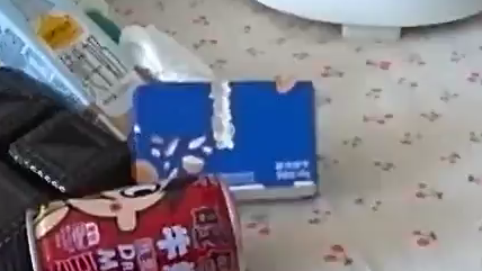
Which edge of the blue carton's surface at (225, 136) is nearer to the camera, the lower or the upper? the lower edge
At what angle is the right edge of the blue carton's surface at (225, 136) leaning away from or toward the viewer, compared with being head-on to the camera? 2 degrees toward the viewer
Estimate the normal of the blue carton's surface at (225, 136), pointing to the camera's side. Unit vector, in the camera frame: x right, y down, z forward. [-0.01, -0.37, -0.93]
